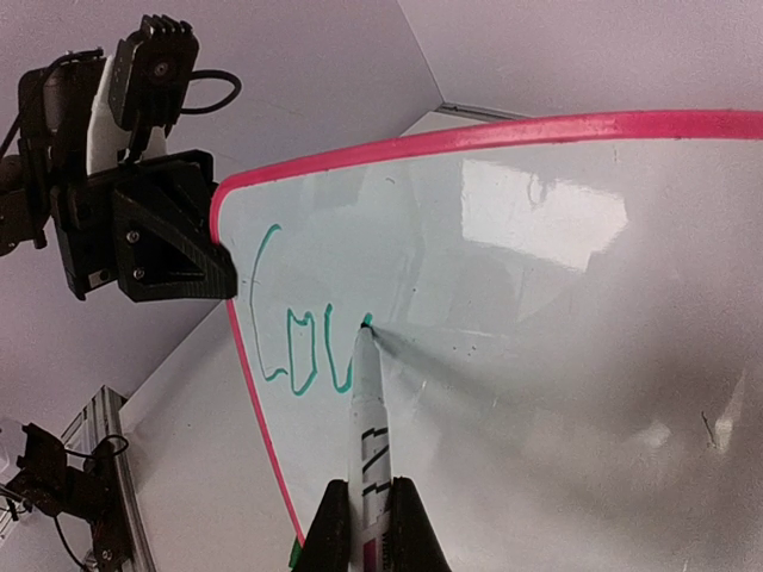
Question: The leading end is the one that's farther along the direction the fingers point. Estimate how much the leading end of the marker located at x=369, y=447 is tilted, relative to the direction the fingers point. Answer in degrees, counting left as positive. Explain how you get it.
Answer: Ends: upper x=367, y=323; lower x=372, y=571
Axis, lower to upper (right, down, forward): (-0.04, -0.55, 0.83)
Fingers: (-0.02, -0.44, 0.90)
Result: 1

